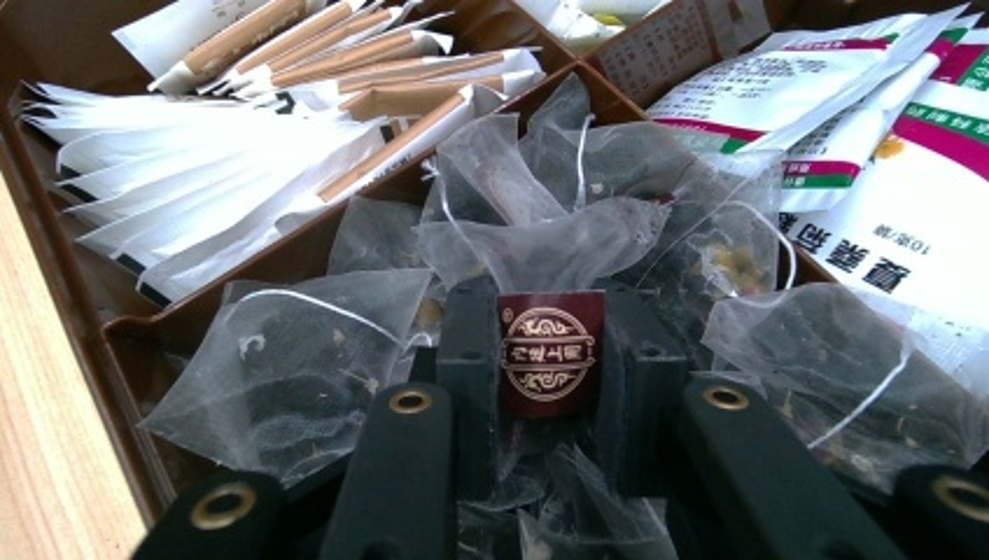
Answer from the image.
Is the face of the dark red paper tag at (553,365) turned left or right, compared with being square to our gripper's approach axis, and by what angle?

left by 1°

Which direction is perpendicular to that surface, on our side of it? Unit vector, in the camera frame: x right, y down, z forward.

[0.00, 0.04, -1.00]

